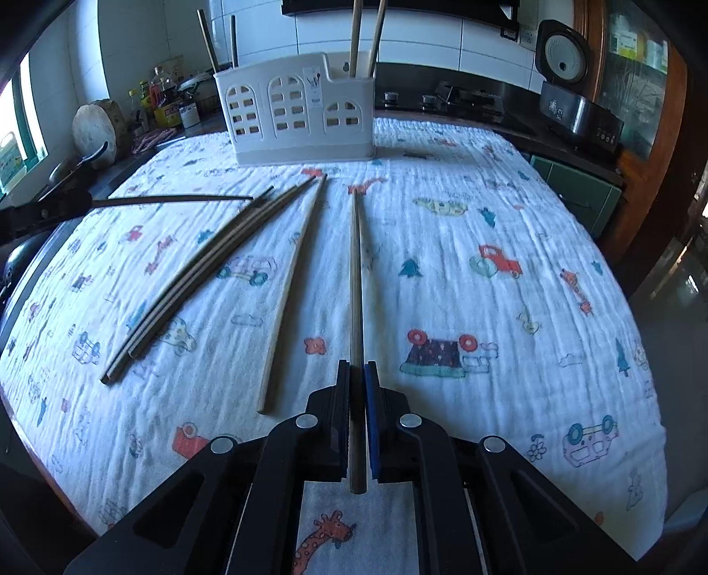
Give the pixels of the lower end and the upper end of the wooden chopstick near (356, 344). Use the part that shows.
(358, 494) and (354, 193)
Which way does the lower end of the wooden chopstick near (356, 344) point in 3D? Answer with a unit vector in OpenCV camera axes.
x=0.01, y=0.73, z=-0.69
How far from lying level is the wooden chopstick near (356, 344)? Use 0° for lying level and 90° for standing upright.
2 degrees
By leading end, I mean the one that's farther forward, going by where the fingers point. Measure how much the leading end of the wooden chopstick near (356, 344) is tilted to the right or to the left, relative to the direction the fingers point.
0 degrees
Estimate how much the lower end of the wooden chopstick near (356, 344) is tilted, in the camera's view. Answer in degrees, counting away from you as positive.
-44
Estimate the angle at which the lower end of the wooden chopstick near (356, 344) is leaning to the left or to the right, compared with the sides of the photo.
right by 1 degree
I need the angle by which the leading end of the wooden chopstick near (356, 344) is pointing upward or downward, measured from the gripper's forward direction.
up by 35 degrees
